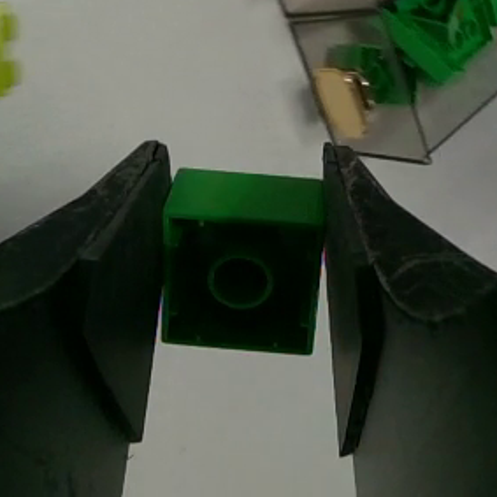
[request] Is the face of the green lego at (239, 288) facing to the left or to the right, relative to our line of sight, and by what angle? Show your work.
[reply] Normal (right, down, forward): (-0.05, 0.55, -0.83)
Result: left by 4 degrees
